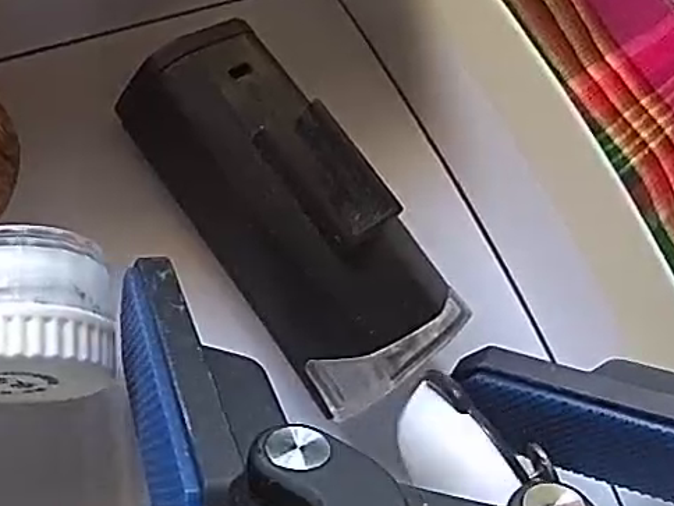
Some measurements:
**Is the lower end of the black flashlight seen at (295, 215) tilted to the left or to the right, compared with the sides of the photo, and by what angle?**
right by 36°

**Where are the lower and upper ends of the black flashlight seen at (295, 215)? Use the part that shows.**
(417, 390) and (168, 43)

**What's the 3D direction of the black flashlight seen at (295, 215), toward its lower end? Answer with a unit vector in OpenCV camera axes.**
(0.59, 0.81, -0.06)

